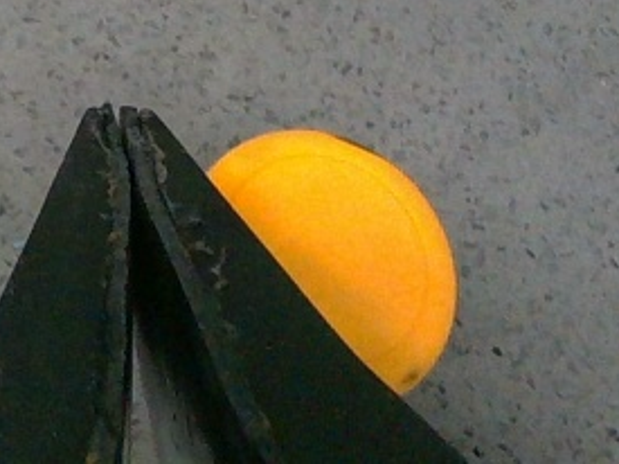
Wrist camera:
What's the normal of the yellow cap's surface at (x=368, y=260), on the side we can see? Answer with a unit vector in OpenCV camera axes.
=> x=0.30, y=-0.20, z=-0.93
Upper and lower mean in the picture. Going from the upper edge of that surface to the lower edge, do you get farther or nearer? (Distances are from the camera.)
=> Nearer.
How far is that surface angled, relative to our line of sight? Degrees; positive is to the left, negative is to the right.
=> -21
